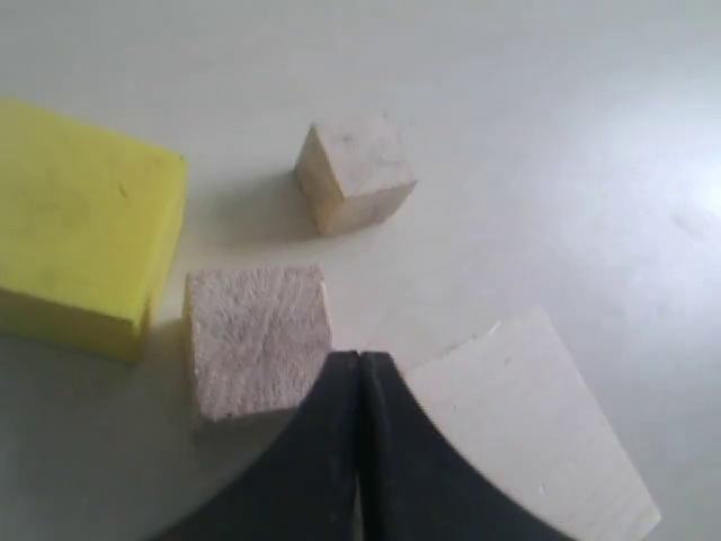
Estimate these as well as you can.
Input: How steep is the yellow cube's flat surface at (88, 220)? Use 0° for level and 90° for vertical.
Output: 1°.
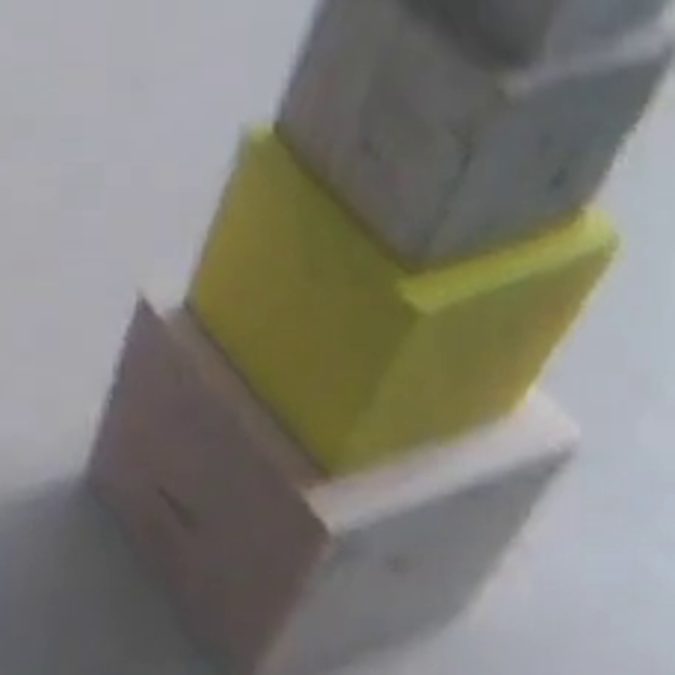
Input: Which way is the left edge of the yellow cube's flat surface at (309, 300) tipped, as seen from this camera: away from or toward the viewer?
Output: Away.
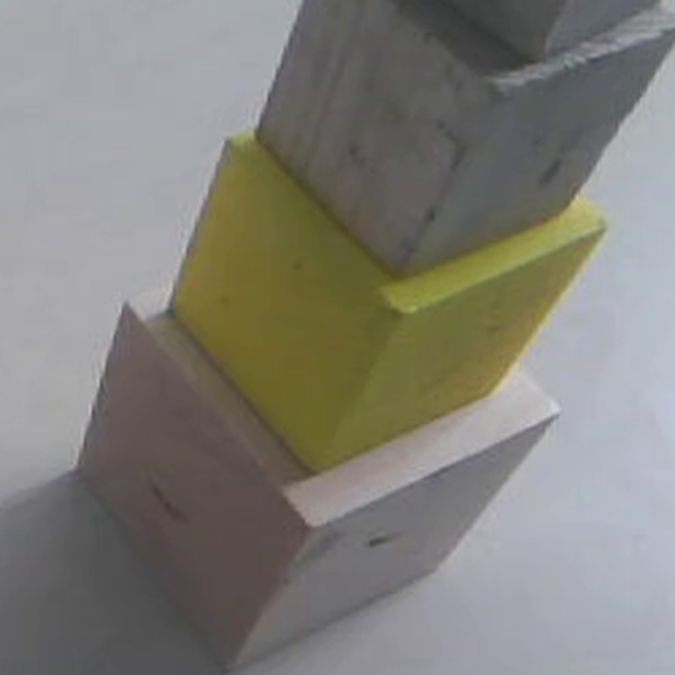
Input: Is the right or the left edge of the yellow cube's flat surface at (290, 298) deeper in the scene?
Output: Left.
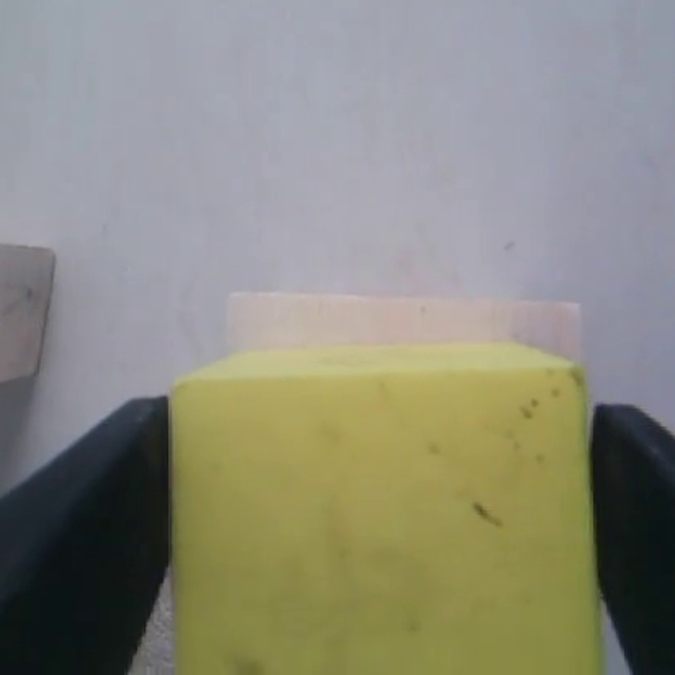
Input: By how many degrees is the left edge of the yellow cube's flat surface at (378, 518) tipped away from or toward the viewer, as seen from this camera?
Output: 4° toward.
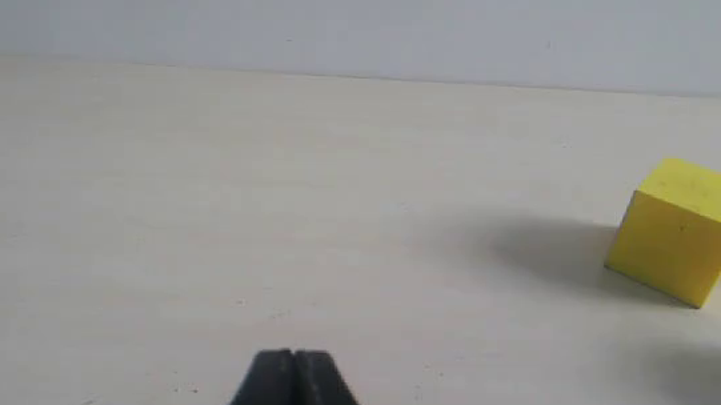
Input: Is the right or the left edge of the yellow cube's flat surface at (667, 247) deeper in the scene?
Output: Left.
